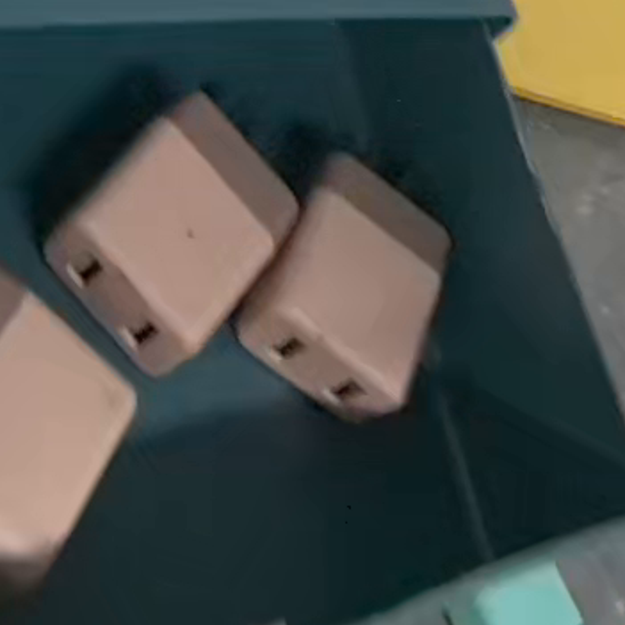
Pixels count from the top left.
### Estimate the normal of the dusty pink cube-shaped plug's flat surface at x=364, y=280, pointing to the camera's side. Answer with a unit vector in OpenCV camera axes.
(0.53, -0.19, -0.83)

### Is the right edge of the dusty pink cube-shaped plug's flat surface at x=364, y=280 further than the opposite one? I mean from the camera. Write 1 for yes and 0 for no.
1

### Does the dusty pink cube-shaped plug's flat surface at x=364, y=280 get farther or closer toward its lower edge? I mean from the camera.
closer

